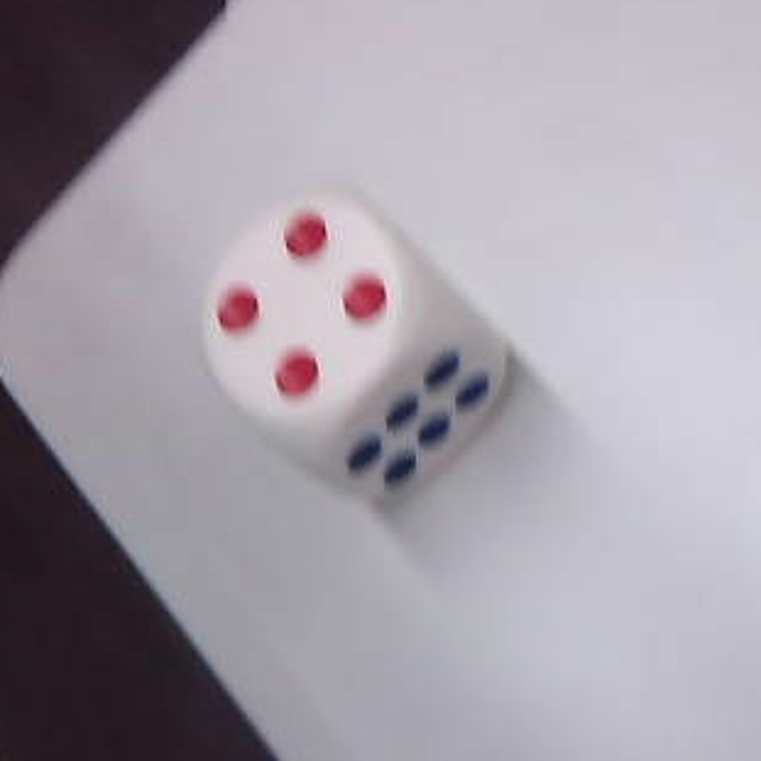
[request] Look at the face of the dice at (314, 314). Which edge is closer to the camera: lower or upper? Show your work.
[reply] Normal (right, down, forward): x=-0.37, y=-0.34, z=-0.87
Result: The lower edge.
